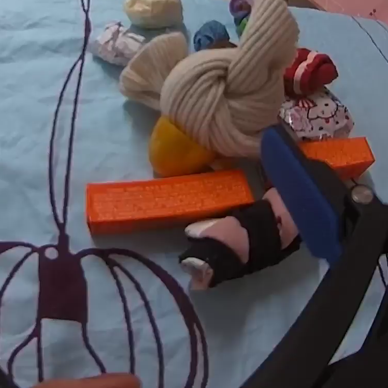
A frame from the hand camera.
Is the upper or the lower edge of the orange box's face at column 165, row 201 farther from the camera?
the upper edge
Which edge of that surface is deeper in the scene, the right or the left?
the right edge
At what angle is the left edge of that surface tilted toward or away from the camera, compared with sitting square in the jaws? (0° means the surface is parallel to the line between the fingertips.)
4 deg toward the camera
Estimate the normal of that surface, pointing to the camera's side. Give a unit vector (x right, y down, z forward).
[0.24, -0.43, -0.87]
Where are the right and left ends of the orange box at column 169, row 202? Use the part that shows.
column 251, row 184 and column 86, row 212
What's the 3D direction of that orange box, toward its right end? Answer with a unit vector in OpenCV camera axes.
[0.93, -0.17, 0.32]
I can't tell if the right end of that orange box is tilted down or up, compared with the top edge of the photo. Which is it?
up
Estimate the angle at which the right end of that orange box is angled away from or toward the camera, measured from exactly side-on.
15 deg away from the camera
